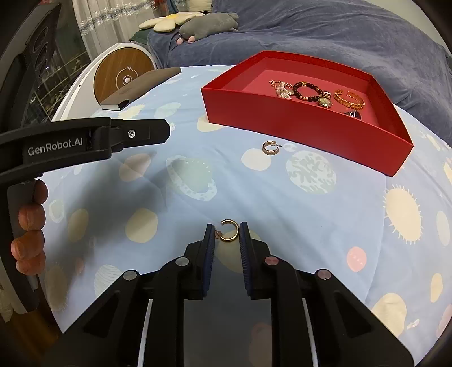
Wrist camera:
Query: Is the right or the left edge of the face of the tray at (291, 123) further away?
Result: the left edge
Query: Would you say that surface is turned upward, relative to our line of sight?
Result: no
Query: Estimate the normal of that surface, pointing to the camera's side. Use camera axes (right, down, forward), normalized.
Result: [-0.46, 0.76, -0.46]
